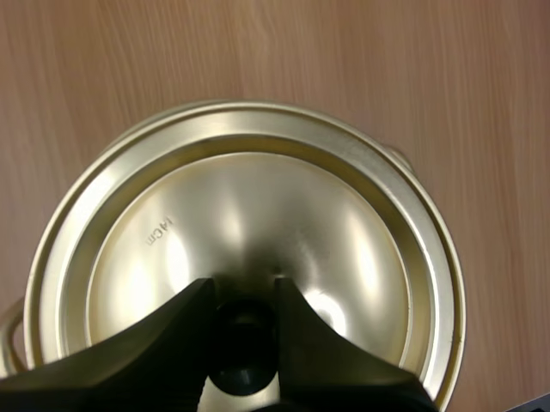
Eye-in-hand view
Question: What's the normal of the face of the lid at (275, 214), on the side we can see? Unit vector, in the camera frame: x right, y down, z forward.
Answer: (0.07, 0.03, -1.00)

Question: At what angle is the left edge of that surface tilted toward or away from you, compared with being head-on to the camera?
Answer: Toward by 4 deg.

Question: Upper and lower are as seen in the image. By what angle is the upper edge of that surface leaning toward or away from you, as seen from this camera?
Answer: Toward by 3 deg.

